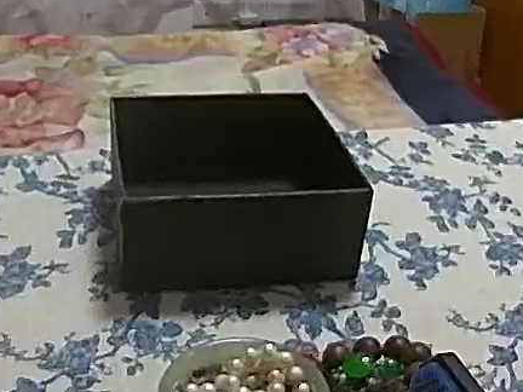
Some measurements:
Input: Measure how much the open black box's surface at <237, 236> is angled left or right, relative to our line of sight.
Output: 12 degrees right
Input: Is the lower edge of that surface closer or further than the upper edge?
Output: Further
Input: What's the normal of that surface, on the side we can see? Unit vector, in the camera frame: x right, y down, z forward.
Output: [0.20, 0.51, -0.84]
